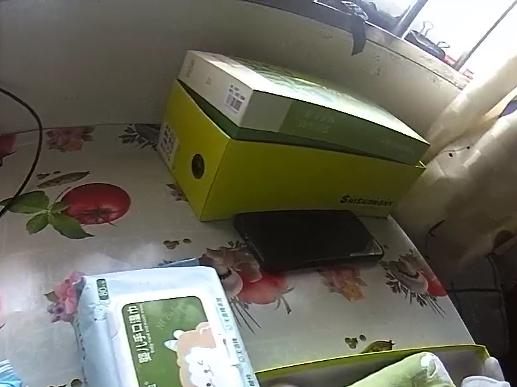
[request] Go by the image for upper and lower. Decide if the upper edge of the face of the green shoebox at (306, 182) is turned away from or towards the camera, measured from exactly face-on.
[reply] Towards
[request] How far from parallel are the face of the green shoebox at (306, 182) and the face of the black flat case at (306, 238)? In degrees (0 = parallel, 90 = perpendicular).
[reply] 90°
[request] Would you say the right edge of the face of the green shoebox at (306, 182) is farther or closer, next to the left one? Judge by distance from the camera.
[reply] Farther
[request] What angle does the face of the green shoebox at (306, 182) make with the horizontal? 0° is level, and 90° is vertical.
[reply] 90°
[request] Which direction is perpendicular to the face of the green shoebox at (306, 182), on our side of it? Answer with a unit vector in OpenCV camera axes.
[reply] x=0.42, y=0.64, z=-0.64
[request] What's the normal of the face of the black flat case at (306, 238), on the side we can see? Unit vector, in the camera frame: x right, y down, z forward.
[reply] x=0.33, y=-0.77, z=-0.55
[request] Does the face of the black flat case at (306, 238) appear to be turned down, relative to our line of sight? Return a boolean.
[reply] False
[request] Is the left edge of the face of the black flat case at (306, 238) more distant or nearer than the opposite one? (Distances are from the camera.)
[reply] Nearer
